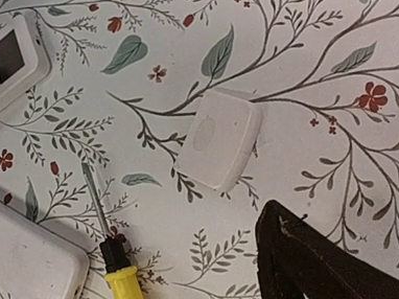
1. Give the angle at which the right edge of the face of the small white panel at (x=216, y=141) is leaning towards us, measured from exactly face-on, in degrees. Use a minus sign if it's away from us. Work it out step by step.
Normal (right, down, forward): x=-0.37, y=-0.11, z=-0.92
Result: 19
